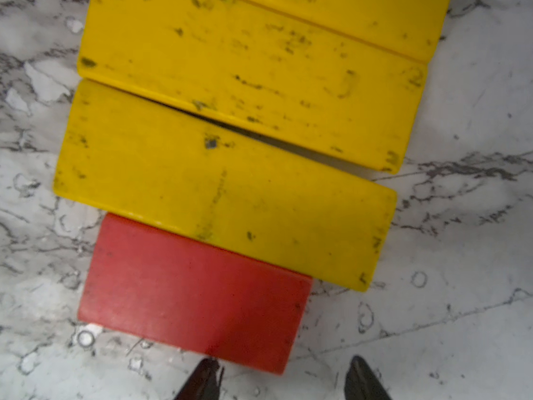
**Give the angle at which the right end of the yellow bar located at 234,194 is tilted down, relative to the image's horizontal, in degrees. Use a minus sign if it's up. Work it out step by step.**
Ends: right 382,247; left 62,132
Result: 20

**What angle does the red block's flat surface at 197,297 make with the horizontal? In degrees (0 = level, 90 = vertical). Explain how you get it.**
Normal (right, down, forward): x=0.00, y=0.09, z=-1.00
Up: x=0.01, y=0.10, z=-0.99
Result: 1 deg

